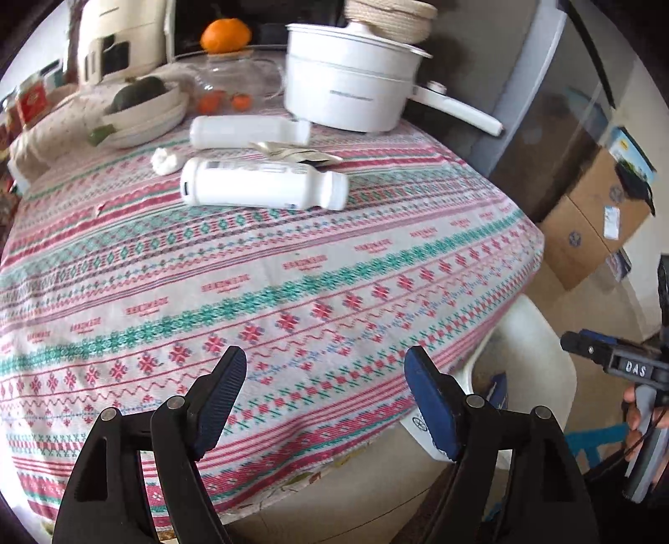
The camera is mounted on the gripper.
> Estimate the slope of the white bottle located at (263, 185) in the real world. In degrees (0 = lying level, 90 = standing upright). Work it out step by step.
Ends: right (347, 195); left (180, 181)
Axis, left to right (right, down, forward): [0.97, 0.08, 0.24]
Up: [0.19, -0.56, -0.81]
Result: 4°
